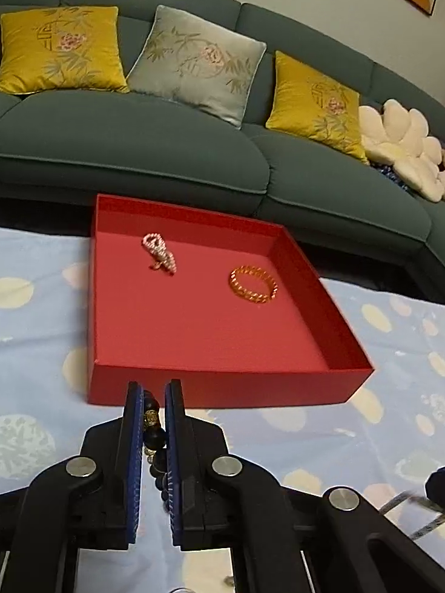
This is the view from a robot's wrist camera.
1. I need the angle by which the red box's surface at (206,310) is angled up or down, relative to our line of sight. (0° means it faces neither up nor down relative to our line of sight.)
49° up
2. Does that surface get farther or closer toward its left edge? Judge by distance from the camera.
closer
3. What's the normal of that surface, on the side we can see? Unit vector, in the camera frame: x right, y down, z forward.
(0.34, -0.74, -0.58)
